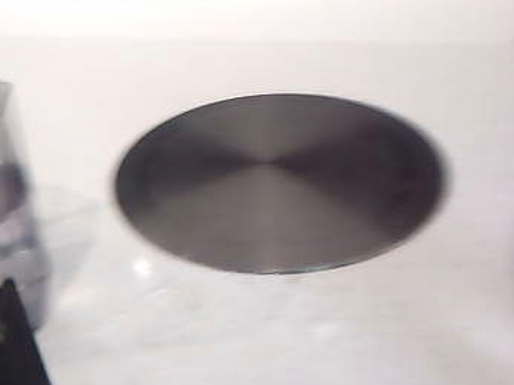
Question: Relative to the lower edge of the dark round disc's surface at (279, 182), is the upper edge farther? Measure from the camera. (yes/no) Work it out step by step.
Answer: Normal (right, down, forward): (-0.08, -0.82, -0.56)
Result: Yes

